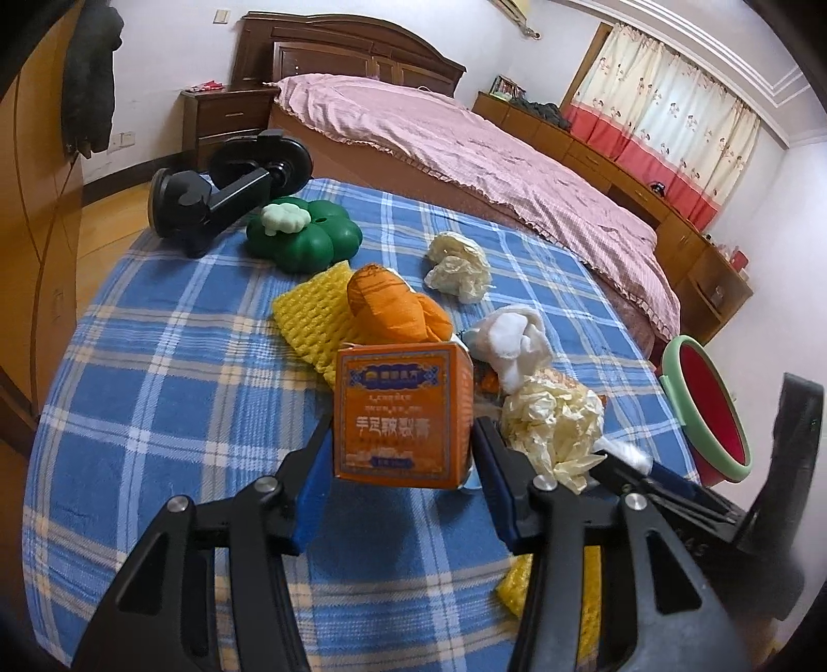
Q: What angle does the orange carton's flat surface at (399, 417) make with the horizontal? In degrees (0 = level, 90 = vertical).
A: 45°
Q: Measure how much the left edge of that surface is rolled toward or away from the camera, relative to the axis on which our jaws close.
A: 17° away from the camera
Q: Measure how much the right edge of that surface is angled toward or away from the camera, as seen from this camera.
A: 18° toward the camera
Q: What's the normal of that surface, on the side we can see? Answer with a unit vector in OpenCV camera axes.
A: (-0.28, -0.21, -0.94)
